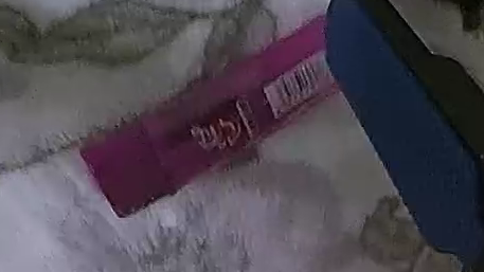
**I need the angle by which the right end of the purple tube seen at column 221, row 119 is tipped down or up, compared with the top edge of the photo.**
up by 32 deg

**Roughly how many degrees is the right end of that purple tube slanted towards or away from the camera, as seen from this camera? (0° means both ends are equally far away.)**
away from the camera by 10 deg

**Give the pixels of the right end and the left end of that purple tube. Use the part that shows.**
column 339, row 39 and column 97, row 188

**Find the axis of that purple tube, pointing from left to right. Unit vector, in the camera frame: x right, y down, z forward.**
x=0.83, y=-0.53, z=0.18

